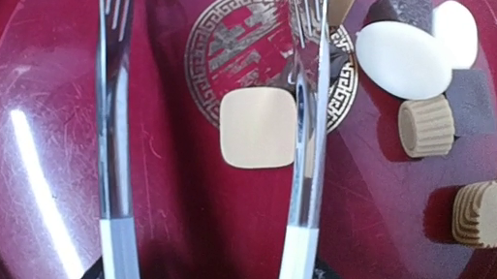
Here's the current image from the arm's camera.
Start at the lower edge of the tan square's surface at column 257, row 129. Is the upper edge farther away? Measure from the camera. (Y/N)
Y

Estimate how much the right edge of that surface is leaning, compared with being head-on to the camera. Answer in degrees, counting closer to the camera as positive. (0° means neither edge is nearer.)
-6

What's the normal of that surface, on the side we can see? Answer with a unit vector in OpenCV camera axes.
[0.08, -0.14, -0.99]

